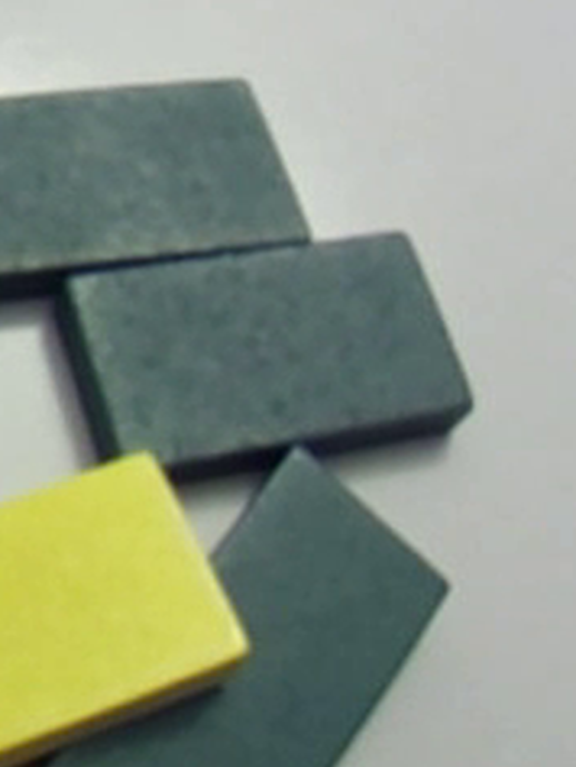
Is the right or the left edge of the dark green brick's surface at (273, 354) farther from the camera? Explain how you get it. Normal (right, down, forward): (0.39, -0.44, -0.81)
Result: the right edge
